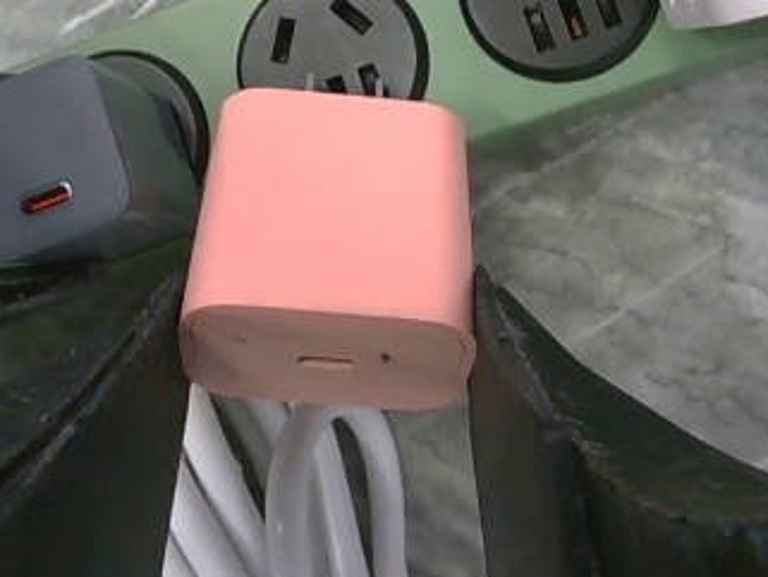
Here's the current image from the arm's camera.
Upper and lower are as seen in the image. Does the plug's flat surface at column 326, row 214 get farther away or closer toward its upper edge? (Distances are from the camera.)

farther away

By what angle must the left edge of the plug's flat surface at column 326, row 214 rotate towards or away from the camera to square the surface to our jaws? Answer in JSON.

{"turn": "away", "degrees": 2}

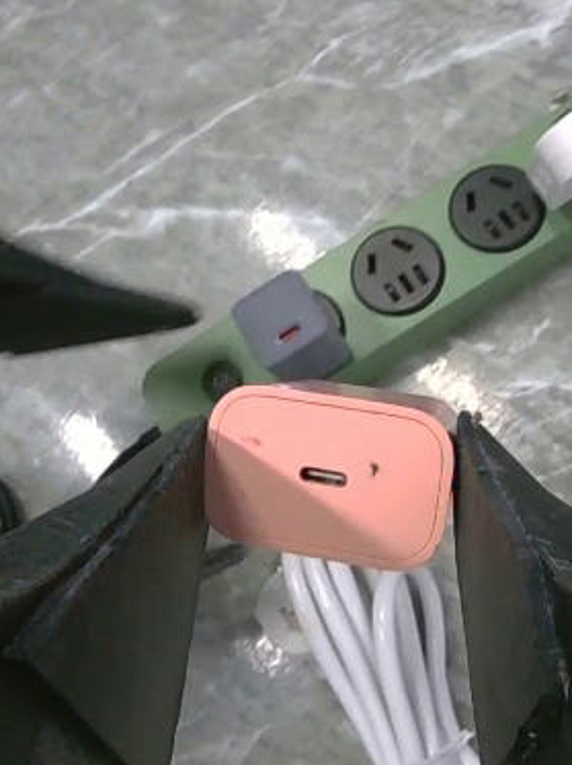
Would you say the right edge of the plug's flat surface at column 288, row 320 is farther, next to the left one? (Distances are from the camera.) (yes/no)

no

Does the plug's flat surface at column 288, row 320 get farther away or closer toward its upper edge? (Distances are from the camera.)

farther away

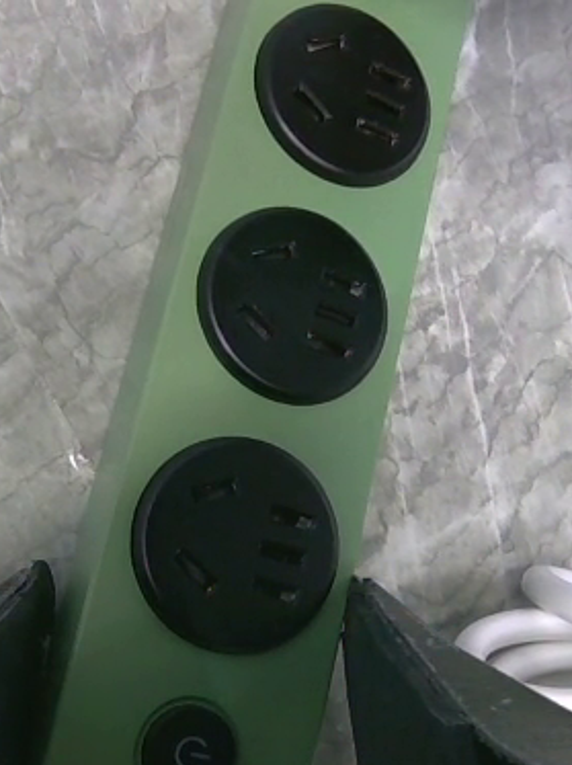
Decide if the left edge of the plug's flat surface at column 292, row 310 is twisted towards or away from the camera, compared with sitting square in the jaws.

towards

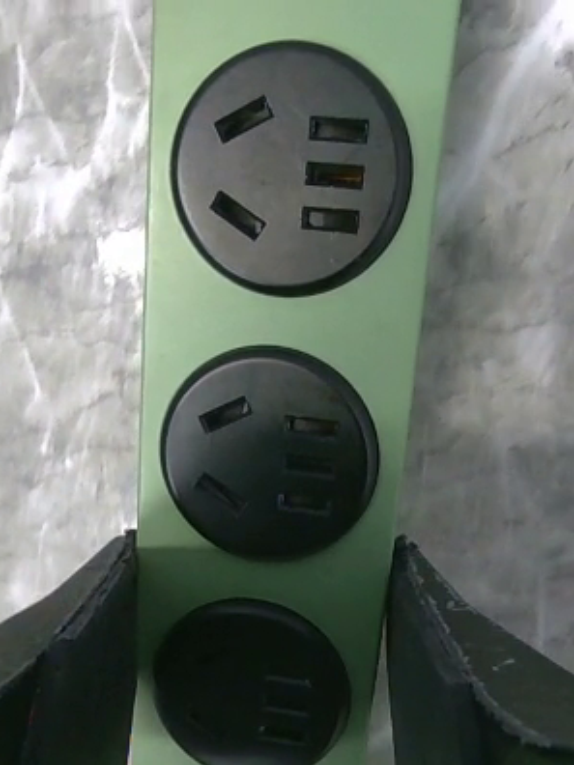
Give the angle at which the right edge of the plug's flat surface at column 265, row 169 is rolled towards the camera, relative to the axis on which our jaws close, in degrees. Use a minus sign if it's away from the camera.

4

